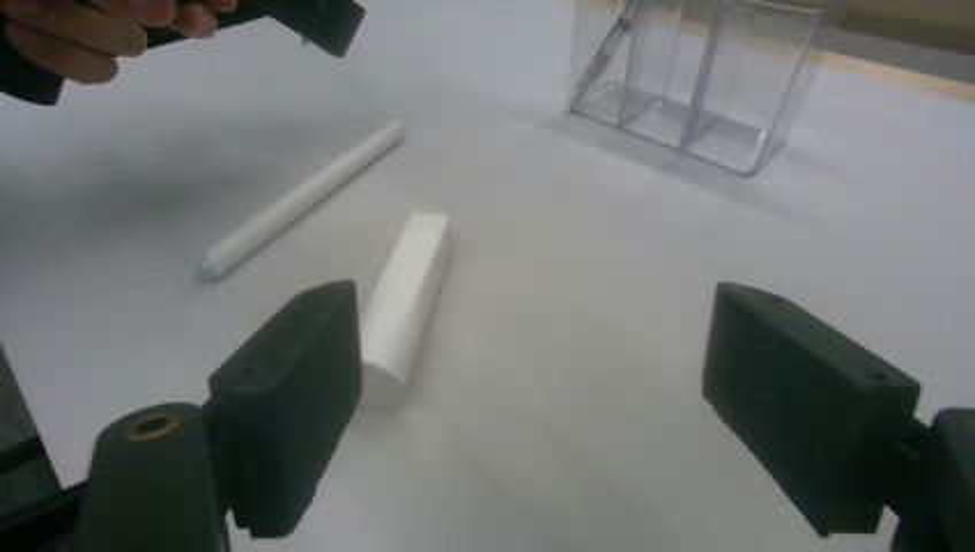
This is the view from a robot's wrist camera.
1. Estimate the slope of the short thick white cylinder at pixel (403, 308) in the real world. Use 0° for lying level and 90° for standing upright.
2 deg
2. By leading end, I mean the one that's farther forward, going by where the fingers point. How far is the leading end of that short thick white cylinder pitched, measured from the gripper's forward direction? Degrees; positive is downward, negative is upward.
-25
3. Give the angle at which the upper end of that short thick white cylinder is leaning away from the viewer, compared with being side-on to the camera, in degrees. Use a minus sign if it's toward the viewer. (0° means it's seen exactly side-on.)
43
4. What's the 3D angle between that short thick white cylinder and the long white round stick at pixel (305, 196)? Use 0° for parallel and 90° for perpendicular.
23 deg
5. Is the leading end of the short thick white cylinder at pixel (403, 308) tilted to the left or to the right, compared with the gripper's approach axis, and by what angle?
to the right by 7 deg
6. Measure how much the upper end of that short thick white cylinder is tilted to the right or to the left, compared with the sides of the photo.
to the right by 18 deg
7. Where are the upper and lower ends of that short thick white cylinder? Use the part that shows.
(434, 213) and (370, 408)
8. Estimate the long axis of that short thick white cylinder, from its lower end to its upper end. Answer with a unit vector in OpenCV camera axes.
x=0.11, y=-0.67, z=0.73
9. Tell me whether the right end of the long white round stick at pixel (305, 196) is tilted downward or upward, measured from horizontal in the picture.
upward
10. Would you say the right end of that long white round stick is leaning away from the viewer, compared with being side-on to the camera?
yes
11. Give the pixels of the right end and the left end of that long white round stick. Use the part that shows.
(402, 126) and (200, 272)
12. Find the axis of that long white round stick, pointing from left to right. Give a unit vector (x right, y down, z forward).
x=0.50, y=-0.61, z=0.61
